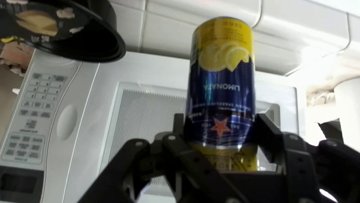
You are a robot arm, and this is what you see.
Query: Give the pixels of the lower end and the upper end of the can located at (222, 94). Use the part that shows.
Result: (220, 171) and (224, 16)
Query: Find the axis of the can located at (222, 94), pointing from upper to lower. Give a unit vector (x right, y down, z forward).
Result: x=-0.10, y=0.94, z=-0.34
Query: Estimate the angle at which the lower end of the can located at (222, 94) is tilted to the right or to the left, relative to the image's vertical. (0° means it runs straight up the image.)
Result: To the left by 2°
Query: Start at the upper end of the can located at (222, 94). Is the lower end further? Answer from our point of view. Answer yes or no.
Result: No
